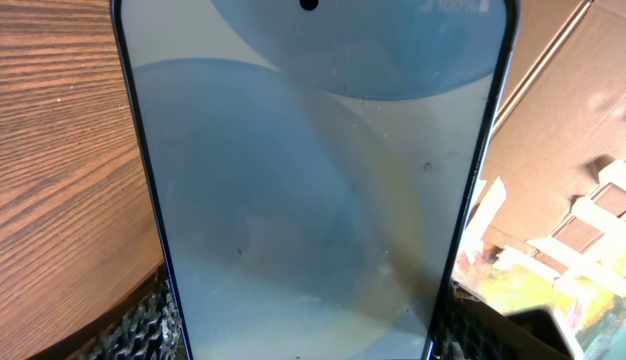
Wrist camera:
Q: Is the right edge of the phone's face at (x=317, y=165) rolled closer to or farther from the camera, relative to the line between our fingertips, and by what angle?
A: Closer by 2°
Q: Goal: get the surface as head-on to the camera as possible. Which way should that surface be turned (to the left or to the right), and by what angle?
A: Turn it right by 1°
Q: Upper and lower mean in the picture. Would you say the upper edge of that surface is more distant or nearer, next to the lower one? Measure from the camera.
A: Nearer
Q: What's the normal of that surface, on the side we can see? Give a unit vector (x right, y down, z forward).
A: x=-0.03, y=0.40, z=-0.91
